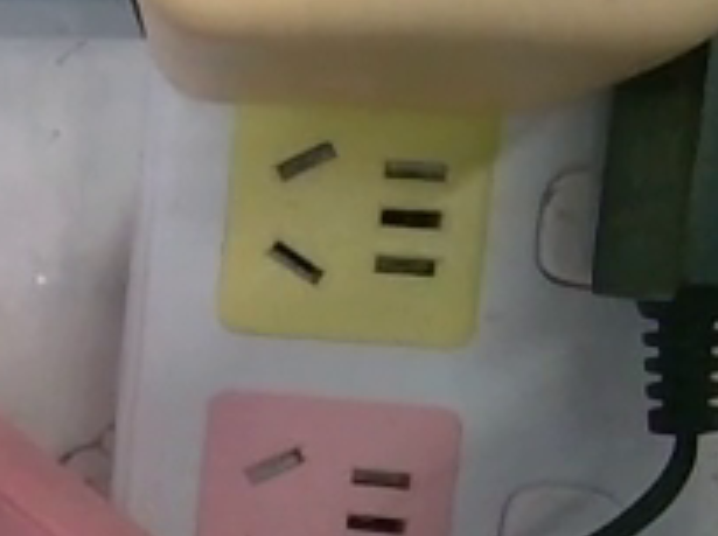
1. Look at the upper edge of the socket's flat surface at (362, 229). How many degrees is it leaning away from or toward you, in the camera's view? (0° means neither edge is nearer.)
0 degrees
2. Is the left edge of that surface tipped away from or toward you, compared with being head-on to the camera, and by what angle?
5 degrees toward me
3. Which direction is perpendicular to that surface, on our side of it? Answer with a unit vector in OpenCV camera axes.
x=0.09, y=0.03, z=-1.00
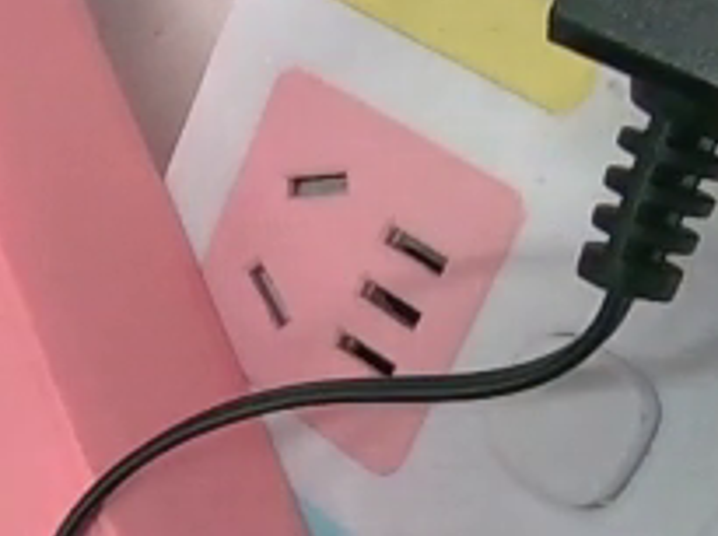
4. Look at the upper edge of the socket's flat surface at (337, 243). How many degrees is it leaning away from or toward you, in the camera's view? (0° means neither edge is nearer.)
0 degrees
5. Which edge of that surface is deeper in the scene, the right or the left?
The left edge
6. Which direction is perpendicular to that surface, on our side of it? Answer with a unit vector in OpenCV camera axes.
x=-0.50, y=0.02, z=-0.86
